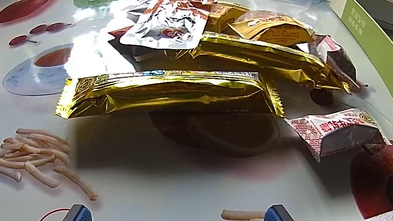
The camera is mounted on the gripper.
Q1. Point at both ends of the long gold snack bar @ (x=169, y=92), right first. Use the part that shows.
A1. (x=283, y=92) and (x=54, y=98)

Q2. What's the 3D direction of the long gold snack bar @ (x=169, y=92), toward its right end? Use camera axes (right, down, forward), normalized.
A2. x=0.99, y=-0.02, z=0.13

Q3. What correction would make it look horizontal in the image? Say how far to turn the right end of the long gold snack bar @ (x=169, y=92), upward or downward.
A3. turn it 1° down

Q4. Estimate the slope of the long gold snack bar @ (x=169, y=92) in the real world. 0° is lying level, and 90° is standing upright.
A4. 1°

